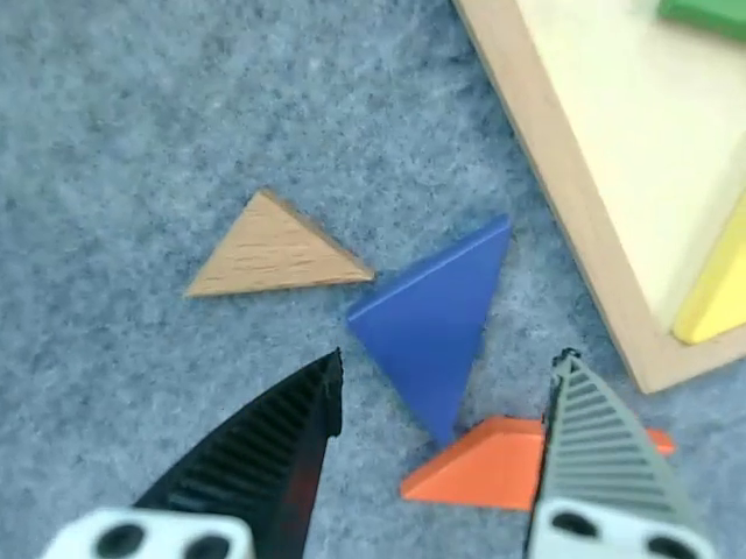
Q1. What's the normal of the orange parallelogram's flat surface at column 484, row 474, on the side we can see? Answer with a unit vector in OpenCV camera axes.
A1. x=-0.01, y=0.31, z=-0.95

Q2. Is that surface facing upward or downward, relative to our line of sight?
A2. down

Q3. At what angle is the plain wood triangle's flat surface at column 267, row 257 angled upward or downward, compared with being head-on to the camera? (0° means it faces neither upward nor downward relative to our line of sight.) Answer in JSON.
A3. {"direction": "down", "degrees": 16}

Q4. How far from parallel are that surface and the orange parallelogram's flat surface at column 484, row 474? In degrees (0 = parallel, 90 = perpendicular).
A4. 2°

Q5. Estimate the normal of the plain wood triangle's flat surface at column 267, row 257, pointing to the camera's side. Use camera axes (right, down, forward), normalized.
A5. x=-0.04, y=0.31, z=-0.95

